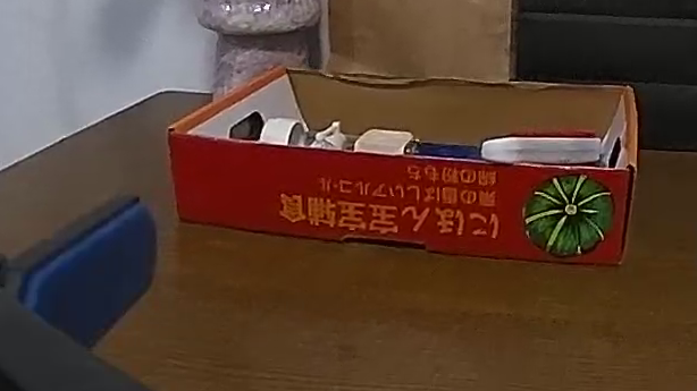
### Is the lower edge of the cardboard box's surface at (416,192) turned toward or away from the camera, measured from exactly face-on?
Away

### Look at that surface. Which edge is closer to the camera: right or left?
The right edge

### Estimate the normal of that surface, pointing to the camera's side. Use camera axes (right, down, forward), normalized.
x=-0.28, y=0.39, z=-0.88

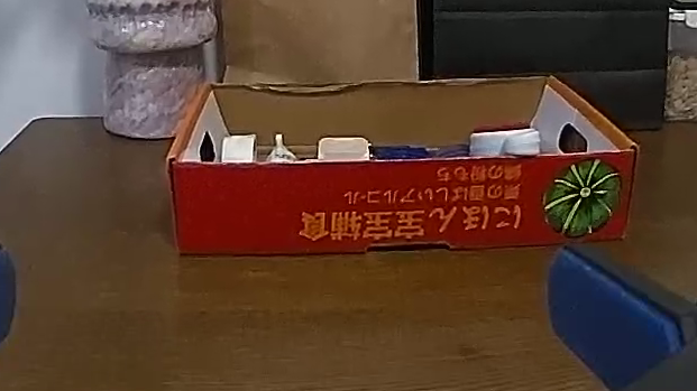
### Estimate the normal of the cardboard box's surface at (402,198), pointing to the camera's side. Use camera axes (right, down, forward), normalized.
x=0.08, y=0.40, z=-0.91

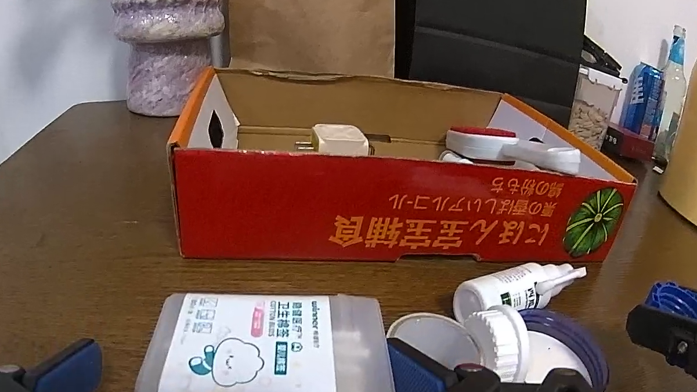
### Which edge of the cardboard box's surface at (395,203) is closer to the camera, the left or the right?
The left edge

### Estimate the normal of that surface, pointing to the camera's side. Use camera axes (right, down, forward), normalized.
x=0.19, y=0.51, z=-0.84

